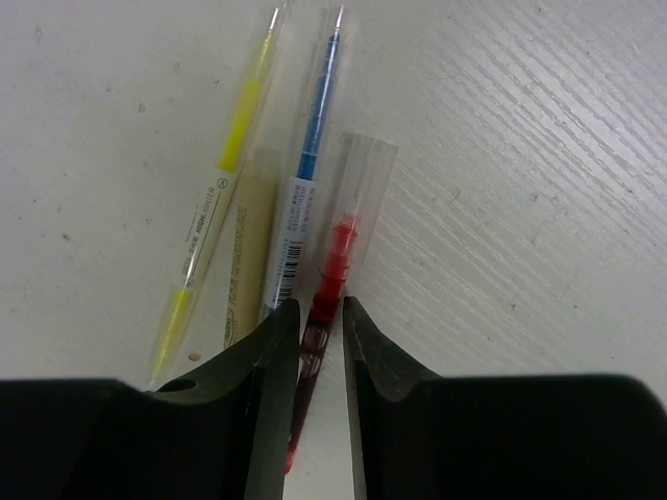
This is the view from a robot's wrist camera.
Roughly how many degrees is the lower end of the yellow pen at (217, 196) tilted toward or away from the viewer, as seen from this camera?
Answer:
21 degrees away from the viewer
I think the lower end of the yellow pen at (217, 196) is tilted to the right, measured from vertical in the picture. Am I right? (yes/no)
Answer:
No
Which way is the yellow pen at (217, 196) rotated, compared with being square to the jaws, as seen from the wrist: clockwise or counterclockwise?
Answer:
Clockwise
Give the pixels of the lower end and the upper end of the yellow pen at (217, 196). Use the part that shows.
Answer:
(154, 384) and (285, 3)
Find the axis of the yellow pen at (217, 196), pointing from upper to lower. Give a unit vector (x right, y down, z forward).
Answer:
(-0.40, 0.86, 0.31)
